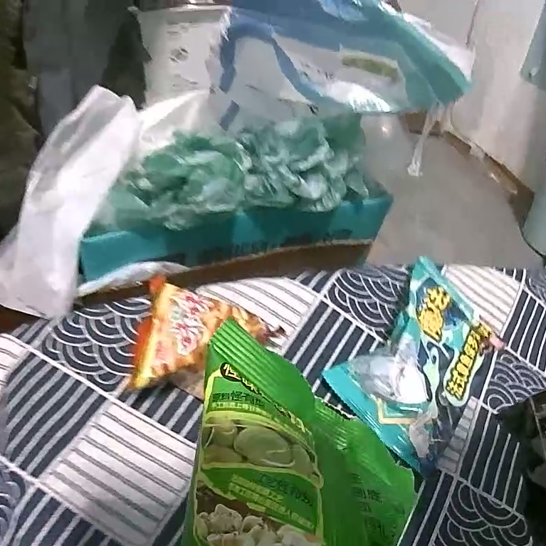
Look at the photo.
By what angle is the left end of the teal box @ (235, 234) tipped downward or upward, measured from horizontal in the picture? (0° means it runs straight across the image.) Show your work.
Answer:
Ends: left (80, 265); right (394, 224)
Result: down by 7°
